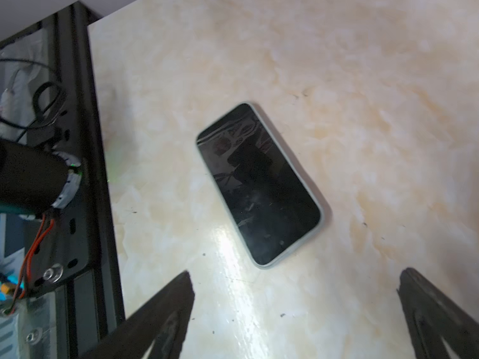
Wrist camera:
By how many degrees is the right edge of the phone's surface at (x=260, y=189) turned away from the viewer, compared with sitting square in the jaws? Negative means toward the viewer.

-9

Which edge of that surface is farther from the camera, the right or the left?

left

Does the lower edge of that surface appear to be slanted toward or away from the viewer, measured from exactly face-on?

toward

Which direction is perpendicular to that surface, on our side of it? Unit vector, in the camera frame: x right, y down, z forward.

x=-0.41, y=-0.25, z=-0.88

